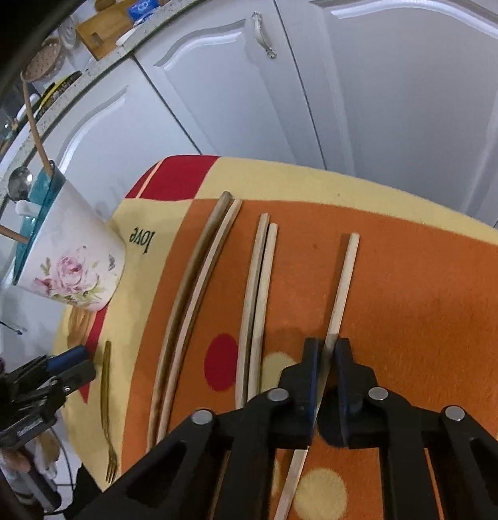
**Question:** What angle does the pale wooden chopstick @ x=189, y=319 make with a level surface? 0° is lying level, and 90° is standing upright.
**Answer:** 1 degree.

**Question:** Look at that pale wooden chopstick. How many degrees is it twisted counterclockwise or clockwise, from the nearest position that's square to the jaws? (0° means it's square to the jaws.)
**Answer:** 17 degrees CW.

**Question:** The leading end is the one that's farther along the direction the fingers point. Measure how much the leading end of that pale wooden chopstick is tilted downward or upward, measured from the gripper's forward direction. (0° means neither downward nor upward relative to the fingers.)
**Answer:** 57 degrees up.

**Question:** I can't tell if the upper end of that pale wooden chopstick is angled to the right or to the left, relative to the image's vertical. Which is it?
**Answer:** Right.

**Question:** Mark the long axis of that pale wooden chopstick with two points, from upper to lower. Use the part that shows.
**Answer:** x=239, y=199 and x=161, y=444

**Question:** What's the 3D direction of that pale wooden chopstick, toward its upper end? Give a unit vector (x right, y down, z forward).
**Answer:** (0.34, -0.89, 0.30)

